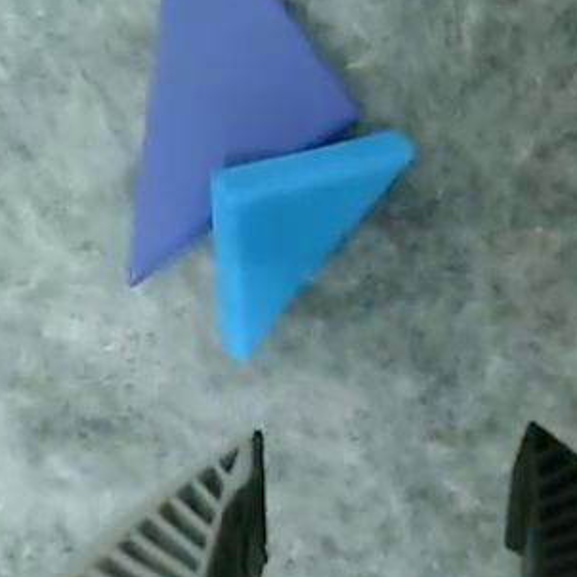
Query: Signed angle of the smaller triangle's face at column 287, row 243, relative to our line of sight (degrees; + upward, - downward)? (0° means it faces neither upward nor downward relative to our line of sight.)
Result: -32
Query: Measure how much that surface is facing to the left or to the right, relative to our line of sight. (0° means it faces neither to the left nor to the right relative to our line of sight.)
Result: 28° to the right.
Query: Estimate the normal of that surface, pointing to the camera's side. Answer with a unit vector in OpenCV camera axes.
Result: [0.41, 0.52, -0.75]
